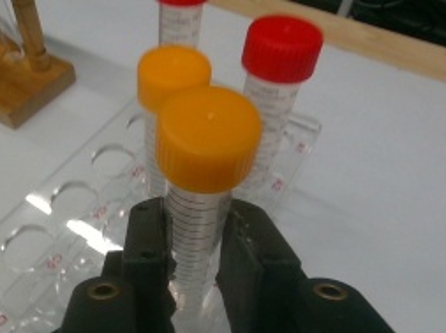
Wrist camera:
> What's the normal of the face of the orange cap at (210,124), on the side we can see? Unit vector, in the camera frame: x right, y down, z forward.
[0.12, -0.59, -0.79]
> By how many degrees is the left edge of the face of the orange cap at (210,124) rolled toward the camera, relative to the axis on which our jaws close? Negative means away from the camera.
-2
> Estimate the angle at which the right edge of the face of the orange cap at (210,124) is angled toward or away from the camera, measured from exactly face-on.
away from the camera by 7°
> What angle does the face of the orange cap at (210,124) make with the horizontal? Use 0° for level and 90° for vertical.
6°
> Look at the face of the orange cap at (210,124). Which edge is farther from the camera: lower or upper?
the upper edge
